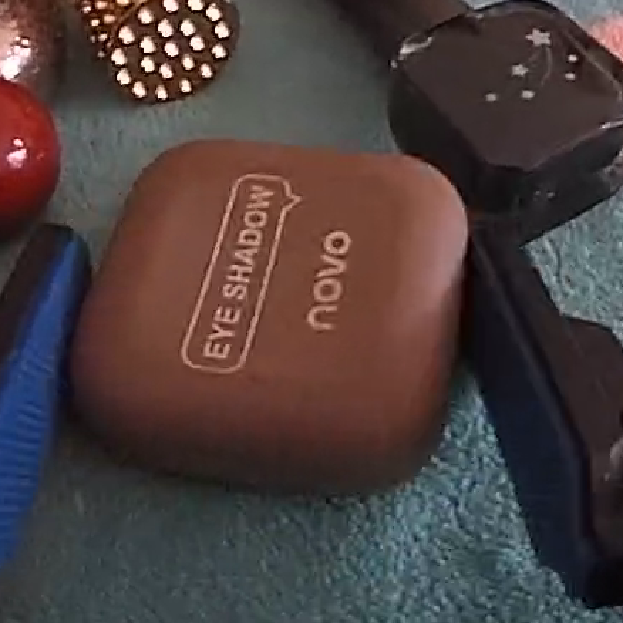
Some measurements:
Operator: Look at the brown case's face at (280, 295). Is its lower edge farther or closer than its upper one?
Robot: closer
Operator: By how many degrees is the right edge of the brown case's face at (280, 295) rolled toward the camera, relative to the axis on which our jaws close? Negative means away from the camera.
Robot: 3
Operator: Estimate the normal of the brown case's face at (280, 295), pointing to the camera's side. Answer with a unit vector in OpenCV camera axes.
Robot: (-0.01, -0.49, -0.87)
